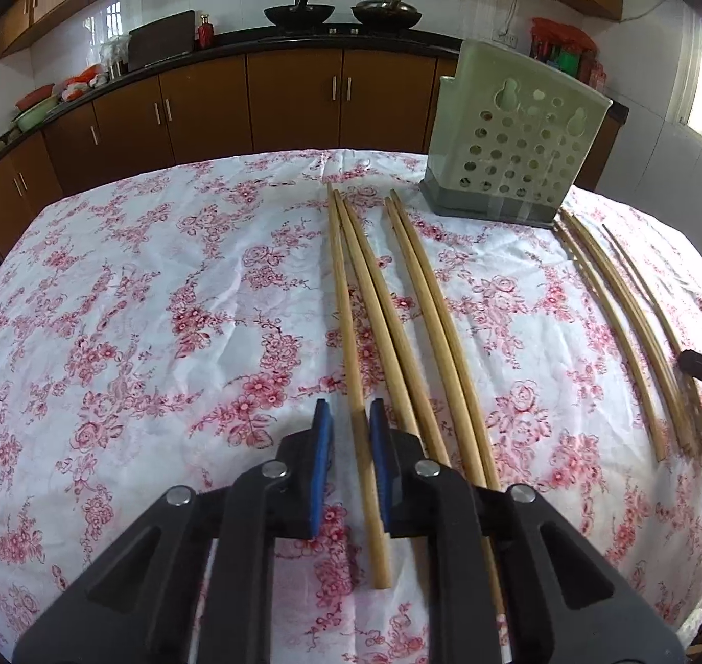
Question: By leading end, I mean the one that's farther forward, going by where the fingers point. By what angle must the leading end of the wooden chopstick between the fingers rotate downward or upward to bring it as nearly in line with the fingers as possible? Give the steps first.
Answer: Ends: upper (328, 184); lower (381, 588)
Axis, lower to upper (right, down, forward): x=-0.11, y=-0.81, z=0.58
Fingers: x=-0.02, y=-0.26, z=0.97
Result: turn it down by 39 degrees

